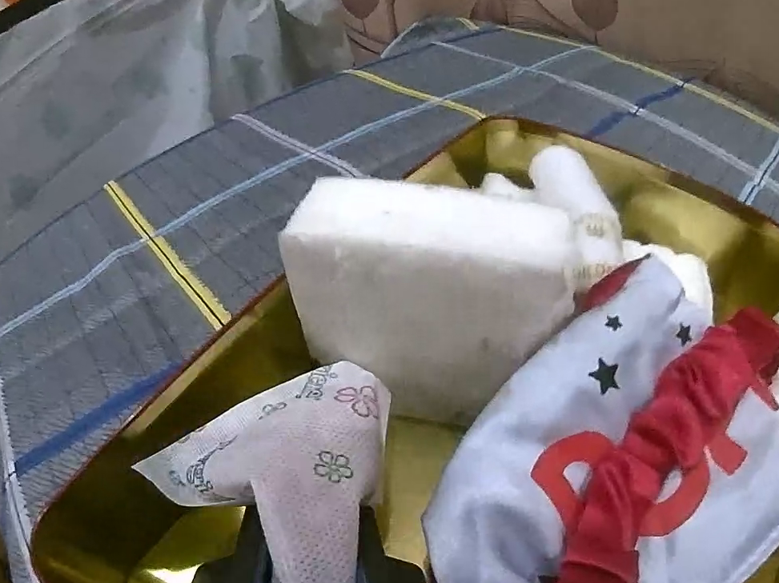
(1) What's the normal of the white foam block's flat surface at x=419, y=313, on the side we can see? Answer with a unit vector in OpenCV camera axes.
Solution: x=-0.22, y=0.60, z=-0.77
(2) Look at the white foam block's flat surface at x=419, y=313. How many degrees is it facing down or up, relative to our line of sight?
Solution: 40° down.
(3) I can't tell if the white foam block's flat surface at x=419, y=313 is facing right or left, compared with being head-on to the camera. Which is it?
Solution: Left.
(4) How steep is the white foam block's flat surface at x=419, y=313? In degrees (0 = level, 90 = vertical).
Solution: 83°.
